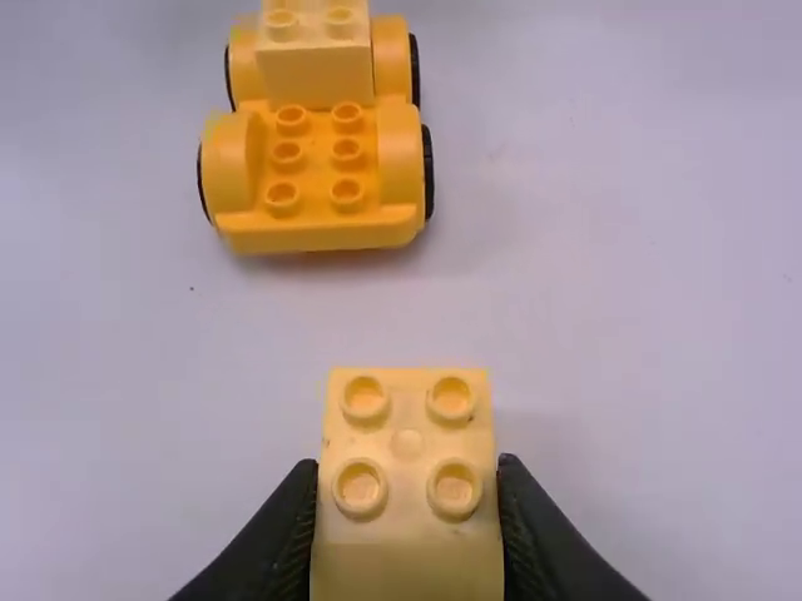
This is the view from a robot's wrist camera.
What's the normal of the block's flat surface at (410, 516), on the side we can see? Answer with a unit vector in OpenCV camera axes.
x=-0.02, y=-0.48, z=-0.87

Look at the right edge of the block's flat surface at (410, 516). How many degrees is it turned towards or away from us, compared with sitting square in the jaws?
0°.

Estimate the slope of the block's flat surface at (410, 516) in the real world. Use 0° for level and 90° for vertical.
6°.

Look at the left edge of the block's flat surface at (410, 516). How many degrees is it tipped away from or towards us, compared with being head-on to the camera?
0°.

